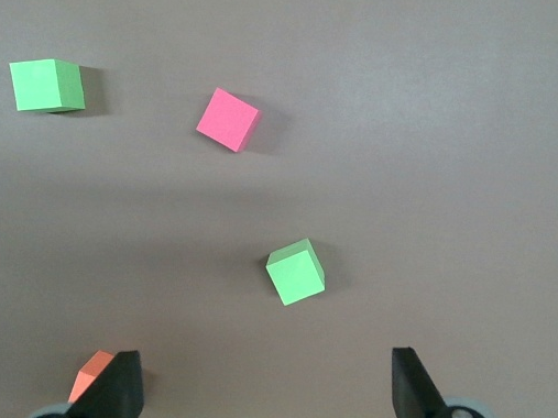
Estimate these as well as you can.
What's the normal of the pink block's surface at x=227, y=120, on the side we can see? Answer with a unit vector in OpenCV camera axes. [-0.12, 0.18, -0.98]
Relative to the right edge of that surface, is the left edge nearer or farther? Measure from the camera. farther
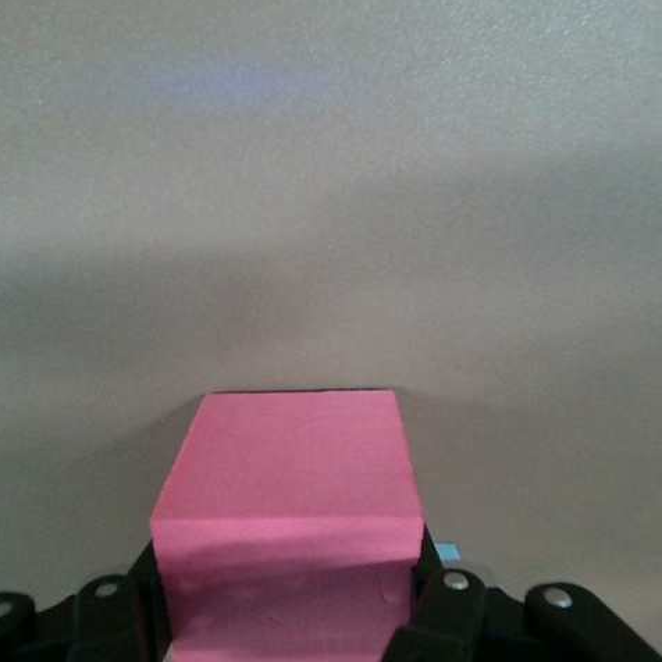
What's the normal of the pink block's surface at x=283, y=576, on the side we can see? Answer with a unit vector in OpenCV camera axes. [0.00, 0.33, -0.94]
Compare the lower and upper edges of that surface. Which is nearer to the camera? upper
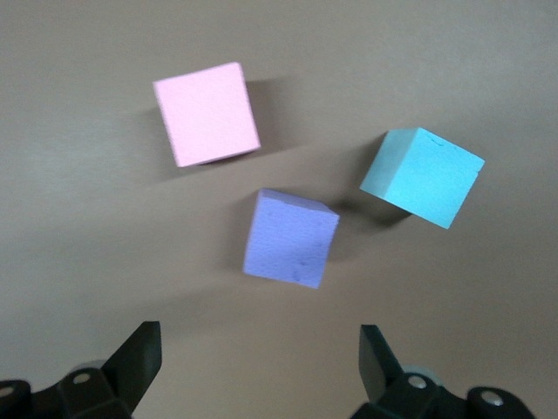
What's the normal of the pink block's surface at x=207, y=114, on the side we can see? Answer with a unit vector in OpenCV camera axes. [0.05, 0.17, -0.98]
